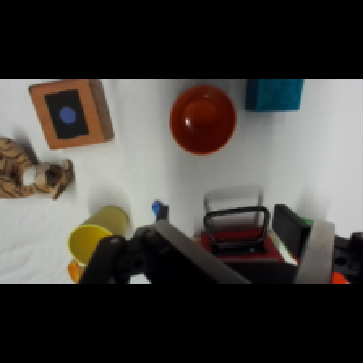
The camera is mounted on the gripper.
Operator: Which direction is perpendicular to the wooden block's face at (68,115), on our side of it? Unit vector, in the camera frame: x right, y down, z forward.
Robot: (-0.04, 0.33, -0.94)
